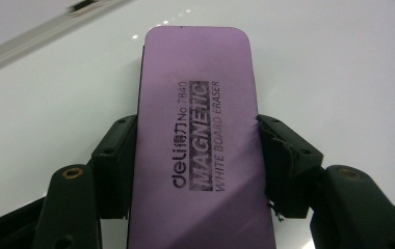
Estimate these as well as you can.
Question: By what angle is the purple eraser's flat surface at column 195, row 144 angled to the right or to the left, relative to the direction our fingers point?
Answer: 1° to the right

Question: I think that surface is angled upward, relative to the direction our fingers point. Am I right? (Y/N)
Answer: Y

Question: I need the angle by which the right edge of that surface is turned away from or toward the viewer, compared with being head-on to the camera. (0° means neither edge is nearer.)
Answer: 6° away from the viewer

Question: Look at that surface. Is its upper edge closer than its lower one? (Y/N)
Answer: N

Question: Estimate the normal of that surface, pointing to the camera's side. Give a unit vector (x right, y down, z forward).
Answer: x=0.11, y=-0.37, z=-0.92

